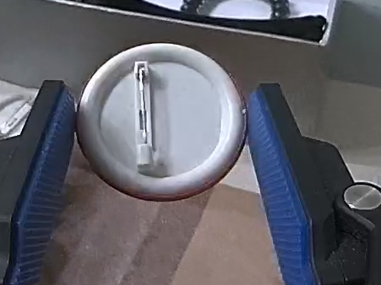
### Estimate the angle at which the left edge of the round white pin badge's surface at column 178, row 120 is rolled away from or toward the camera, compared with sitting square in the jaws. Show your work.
Normal (right, down, forward): x=0.05, y=-0.33, z=-0.94
Line between the fingertips: x=1.00, y=-0.01, z=0.05
Result: 0 degrees

